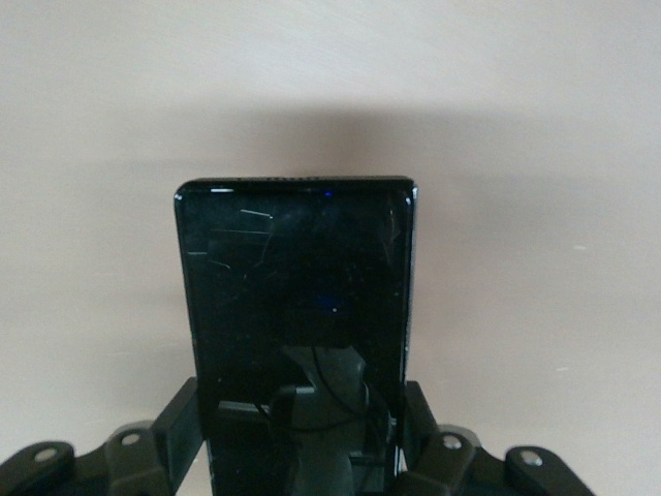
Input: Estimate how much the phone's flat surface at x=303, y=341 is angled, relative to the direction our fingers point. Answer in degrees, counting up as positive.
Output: -10
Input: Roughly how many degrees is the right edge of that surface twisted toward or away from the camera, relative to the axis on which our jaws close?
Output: 2 degrees toward
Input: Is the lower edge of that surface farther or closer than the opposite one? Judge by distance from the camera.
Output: farther
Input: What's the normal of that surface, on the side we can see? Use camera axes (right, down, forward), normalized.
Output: x=-0.04, y=0.29, z=-0.96
